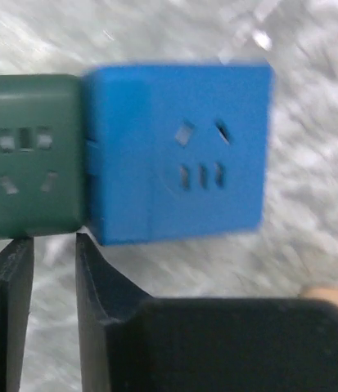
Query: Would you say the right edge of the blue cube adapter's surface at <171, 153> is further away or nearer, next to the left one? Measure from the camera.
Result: Further away.
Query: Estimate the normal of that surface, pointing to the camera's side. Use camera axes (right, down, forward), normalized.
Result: (0.41, 0.16, -0.90)
